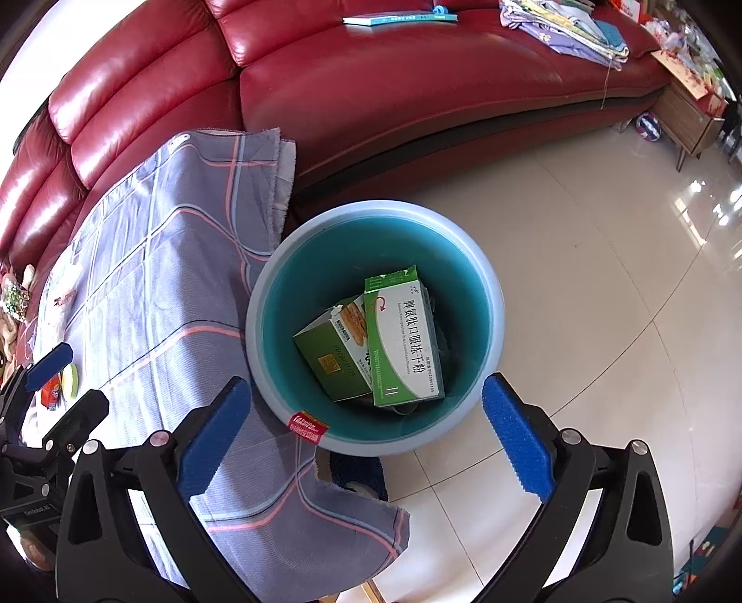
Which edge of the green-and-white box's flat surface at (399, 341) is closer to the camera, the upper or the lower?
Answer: the lower edge
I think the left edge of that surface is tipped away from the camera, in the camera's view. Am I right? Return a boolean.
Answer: true
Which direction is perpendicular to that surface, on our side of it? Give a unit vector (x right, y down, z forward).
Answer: x=-0.36, y=-0.42, z=-0.83
